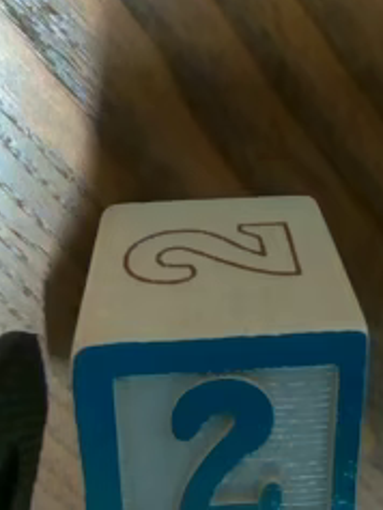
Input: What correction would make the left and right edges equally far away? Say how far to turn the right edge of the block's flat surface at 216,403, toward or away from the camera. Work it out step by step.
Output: Normal (right, down, forward): [0.00, 0.49, -0.87]
Result: turn it toward the camera by 3 degrees
